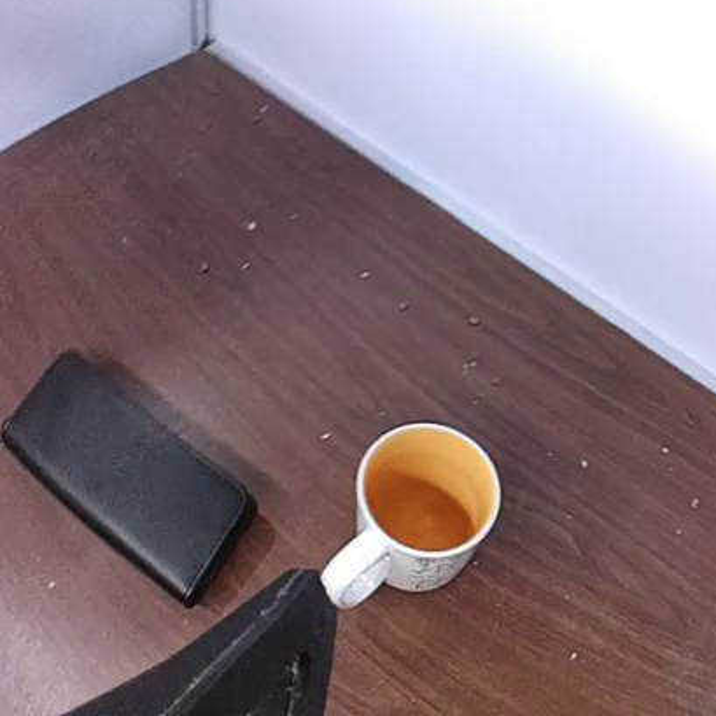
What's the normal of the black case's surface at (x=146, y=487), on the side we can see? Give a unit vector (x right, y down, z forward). [-0.05, -0.49, -0.87]
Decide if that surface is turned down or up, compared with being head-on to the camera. up
